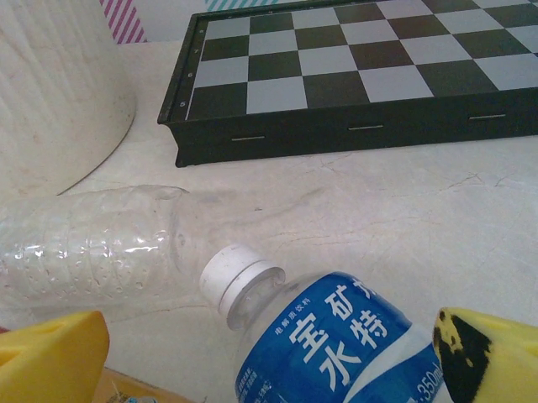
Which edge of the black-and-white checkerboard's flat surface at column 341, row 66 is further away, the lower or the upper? upper
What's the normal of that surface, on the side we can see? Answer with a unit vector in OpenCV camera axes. [-0.10, -0.64, -0.76]
